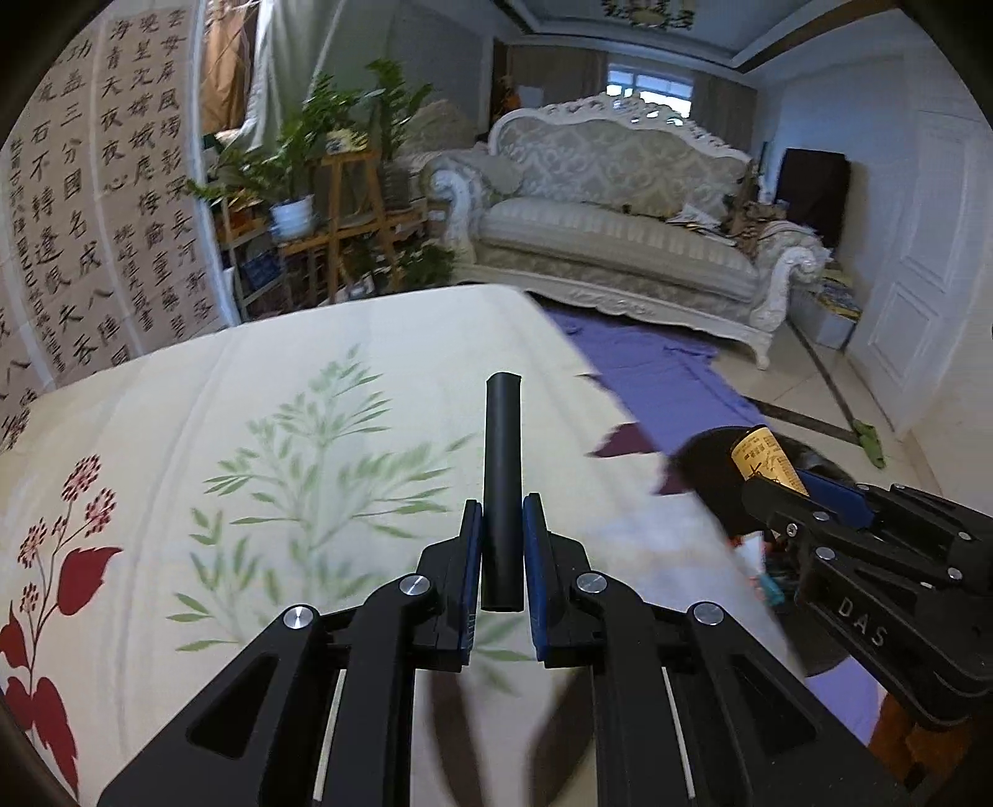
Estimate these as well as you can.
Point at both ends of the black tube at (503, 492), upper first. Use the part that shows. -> (503, 372) and (503, 612)
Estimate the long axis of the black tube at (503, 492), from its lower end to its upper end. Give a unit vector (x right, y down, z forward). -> x=0.01, y=-0.79, z=0.61
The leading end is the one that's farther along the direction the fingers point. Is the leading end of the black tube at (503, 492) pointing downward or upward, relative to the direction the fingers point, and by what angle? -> Upward by 39 deg
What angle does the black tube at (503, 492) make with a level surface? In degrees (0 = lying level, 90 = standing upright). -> 12 deg
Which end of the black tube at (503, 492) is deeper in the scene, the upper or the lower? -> The upper end
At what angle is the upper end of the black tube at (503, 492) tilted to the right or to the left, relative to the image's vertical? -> 0 deg
